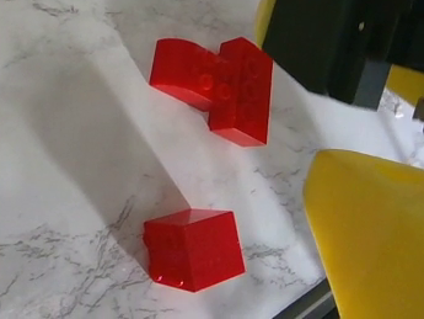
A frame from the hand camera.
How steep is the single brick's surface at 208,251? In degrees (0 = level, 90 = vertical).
2°.

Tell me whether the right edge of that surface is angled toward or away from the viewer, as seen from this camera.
Away from the viewer.

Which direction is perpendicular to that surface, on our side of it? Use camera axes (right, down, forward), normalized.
x=0.70, y=-0.08, z=-0.71

